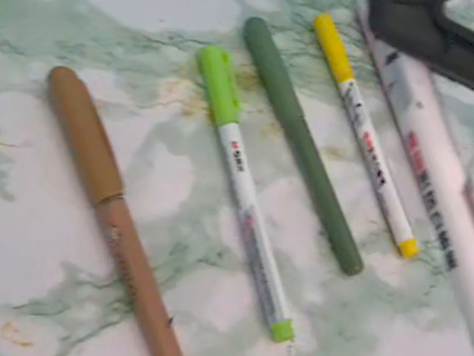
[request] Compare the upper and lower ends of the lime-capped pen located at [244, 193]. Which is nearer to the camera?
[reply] Lower
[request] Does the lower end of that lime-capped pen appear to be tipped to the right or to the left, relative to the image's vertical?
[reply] Right
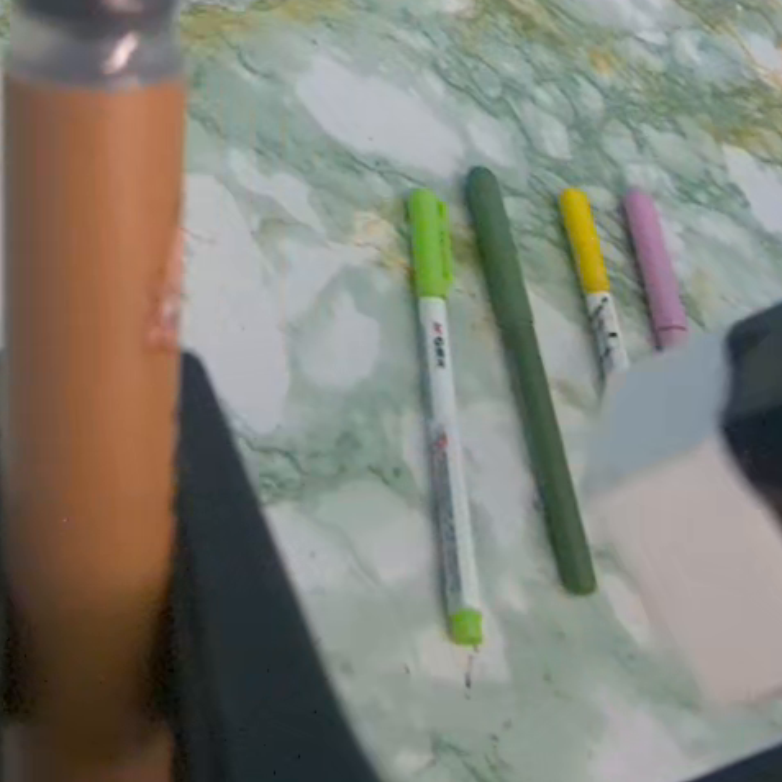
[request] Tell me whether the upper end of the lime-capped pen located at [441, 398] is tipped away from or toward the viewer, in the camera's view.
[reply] Away
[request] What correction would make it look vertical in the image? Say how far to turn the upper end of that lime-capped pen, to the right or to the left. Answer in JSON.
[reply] {"turn": "right", "degrees": 5}
